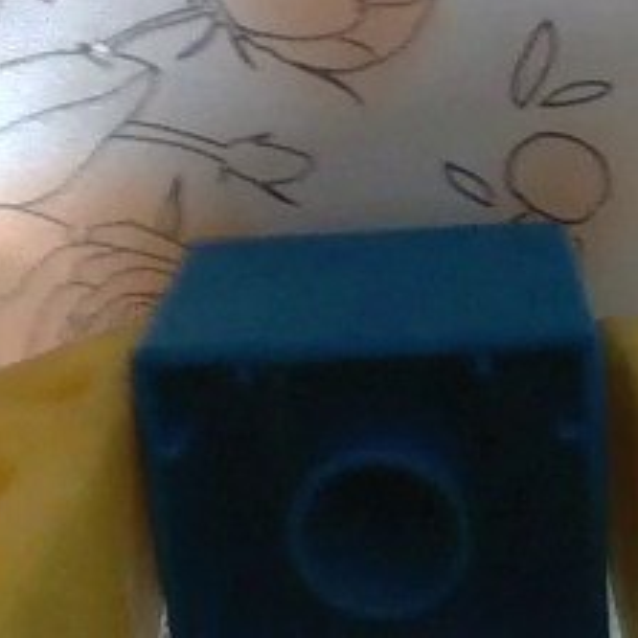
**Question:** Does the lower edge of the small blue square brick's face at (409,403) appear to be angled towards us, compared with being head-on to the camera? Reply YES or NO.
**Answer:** NO

